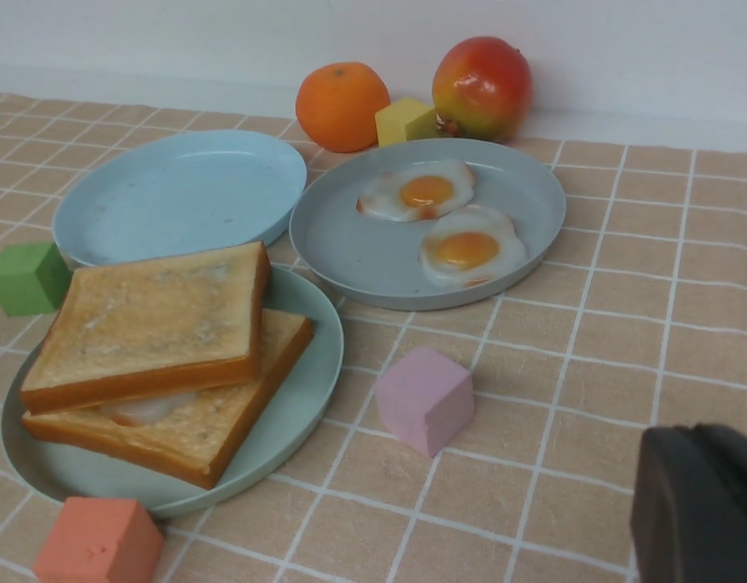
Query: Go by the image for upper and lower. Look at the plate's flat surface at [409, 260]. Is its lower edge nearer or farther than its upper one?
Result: Nearer.
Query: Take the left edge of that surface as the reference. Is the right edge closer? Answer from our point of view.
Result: Yes.
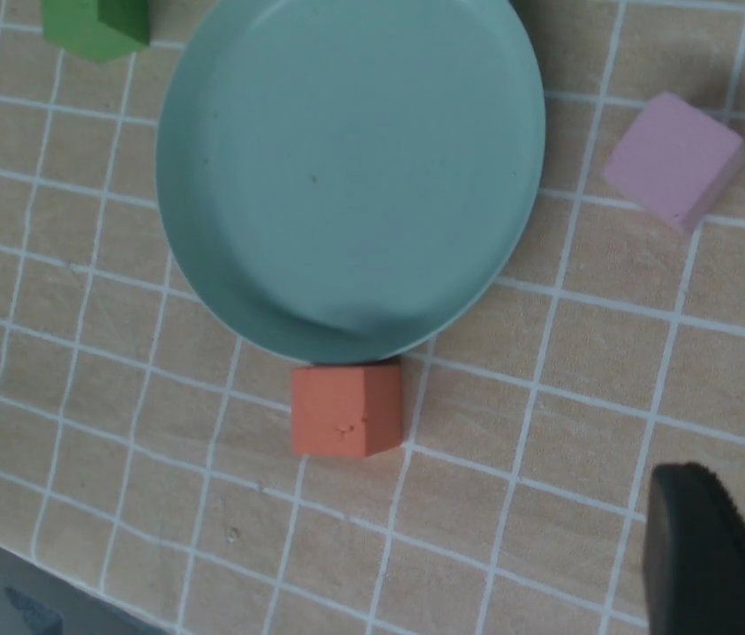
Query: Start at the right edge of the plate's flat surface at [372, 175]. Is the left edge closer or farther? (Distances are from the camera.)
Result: Farther.
